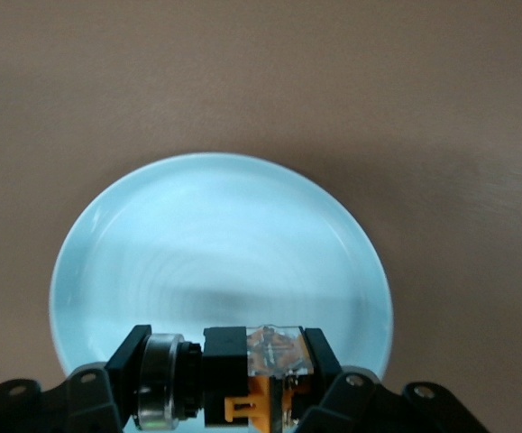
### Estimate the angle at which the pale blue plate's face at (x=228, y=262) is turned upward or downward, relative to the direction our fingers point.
down by 8 degrees

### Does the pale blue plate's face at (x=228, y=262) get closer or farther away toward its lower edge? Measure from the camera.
farther away

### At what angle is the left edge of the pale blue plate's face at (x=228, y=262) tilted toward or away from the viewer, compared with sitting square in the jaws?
away by 4 degrees

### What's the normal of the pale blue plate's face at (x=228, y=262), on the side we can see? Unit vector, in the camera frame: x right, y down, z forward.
x=-0.05, y=0.21, z=-0.98

